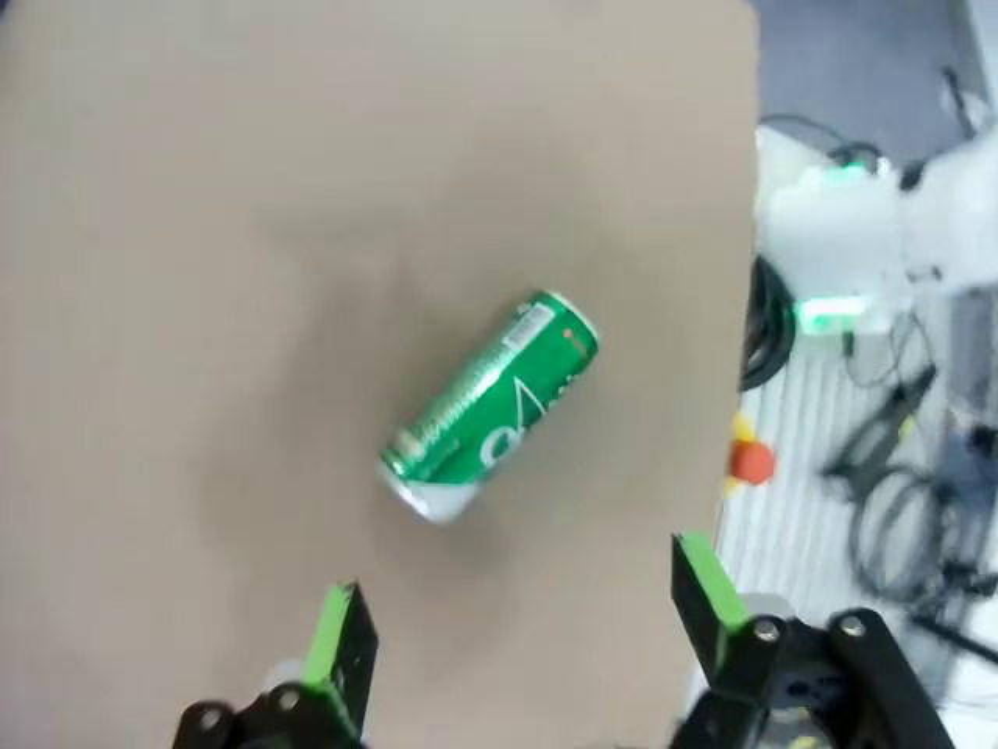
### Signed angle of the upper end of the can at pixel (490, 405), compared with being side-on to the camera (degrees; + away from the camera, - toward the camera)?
7

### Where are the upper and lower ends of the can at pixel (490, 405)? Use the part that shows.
(578, 310) and (402, 500)

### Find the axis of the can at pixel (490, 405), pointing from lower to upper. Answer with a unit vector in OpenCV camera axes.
[0.67, -0.72, 0.17]

